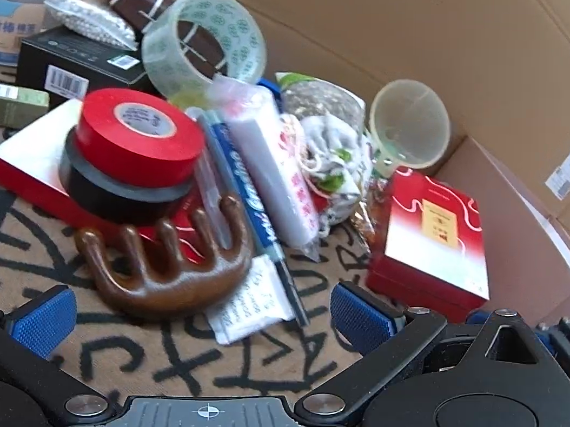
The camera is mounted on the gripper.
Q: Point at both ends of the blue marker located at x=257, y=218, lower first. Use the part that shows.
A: x=307, y=325 and x=204, y=112
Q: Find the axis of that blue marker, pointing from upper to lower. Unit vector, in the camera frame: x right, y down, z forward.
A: [0.44, 0.90, -0.04]
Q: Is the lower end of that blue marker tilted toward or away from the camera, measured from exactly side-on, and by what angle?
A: 4° toward
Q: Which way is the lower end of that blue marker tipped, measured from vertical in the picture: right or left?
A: Right
